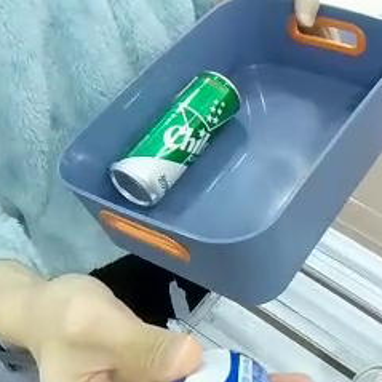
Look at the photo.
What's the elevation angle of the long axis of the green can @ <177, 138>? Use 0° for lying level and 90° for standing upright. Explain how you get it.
Ends: lower <126, 198>; upper <229, 80>
Axis, upper to lower (right, down, forward): [-0.56, 0.72, -0.40]
Up: [-0.20, -0.60, -0.77]
Result: 1°
